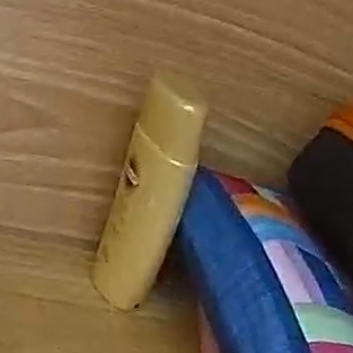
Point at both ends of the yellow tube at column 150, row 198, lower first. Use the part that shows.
column 111, row 308 and column 180, row 85
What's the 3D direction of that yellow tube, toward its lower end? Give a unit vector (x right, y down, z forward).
(-0.33, 0.87, 0.37)
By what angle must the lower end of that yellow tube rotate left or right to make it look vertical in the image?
Turn it 17 deg right
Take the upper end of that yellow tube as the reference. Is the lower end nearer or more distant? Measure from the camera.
More distant
